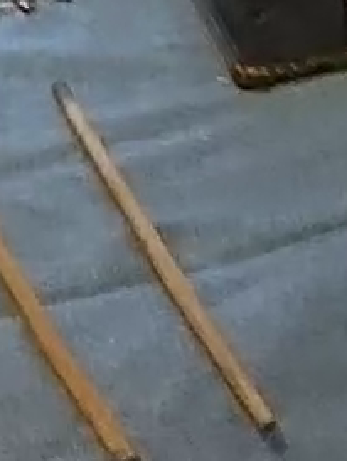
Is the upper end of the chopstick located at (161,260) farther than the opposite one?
yes
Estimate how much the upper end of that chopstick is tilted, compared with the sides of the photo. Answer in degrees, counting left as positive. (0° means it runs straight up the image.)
32
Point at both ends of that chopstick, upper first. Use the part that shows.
(55,82) and (272,433)
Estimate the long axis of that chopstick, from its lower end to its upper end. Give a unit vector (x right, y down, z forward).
[-0.36, -0.56, 0.75]
